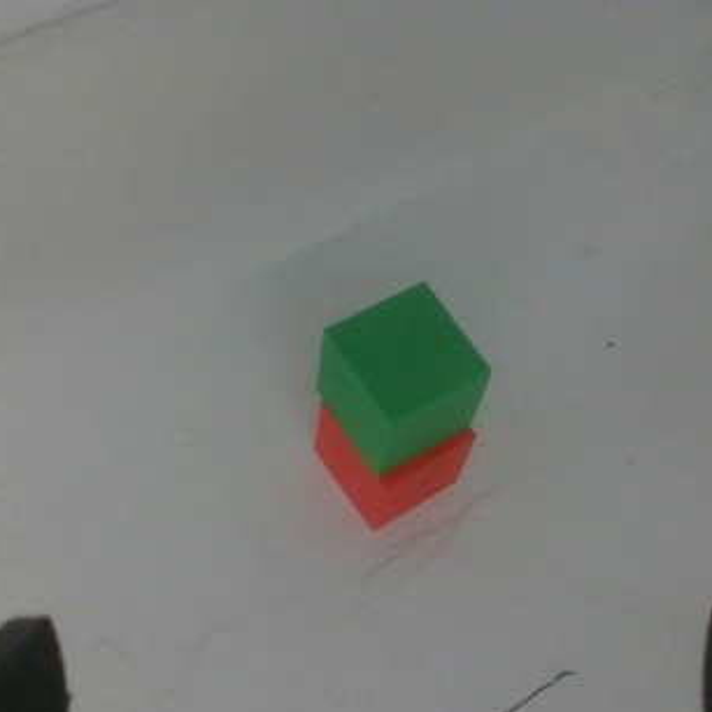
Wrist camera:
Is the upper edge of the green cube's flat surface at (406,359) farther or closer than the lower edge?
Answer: farther
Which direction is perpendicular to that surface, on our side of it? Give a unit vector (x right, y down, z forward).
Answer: [0.05, -0.46, -0.89]
